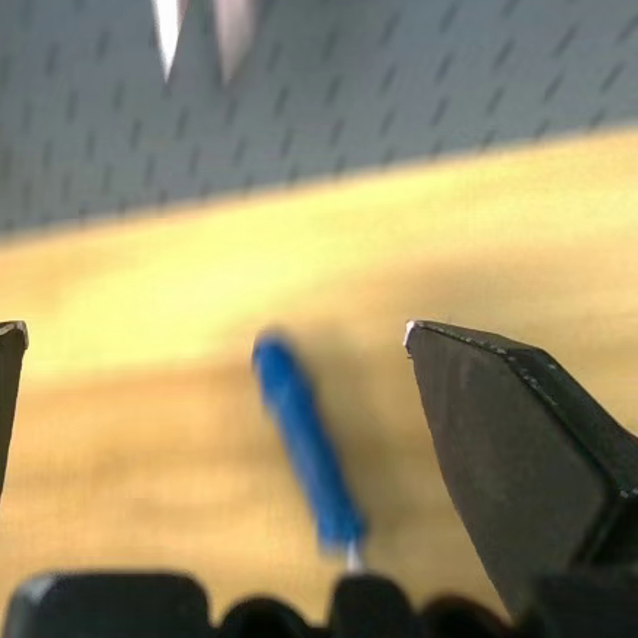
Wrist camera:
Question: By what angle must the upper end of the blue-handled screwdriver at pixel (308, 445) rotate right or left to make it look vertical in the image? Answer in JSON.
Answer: {"turn": "right", "degrees": 21}

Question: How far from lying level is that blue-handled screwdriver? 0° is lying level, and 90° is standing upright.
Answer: 4°

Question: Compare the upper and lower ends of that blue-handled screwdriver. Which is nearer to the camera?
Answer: Lower

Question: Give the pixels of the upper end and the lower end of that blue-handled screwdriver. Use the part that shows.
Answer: (264, 333) and (357, 570)

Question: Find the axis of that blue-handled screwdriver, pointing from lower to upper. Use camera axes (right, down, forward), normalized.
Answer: [-0.37, -0.82, 0.43]

